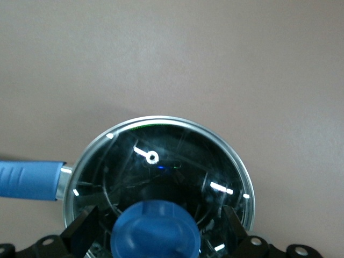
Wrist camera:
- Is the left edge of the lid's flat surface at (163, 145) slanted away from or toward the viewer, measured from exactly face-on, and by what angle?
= toward by 1°
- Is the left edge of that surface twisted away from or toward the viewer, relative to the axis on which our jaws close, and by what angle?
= toward by 4°
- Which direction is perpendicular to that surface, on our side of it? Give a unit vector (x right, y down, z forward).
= [0.05, -0.05, -1.00]
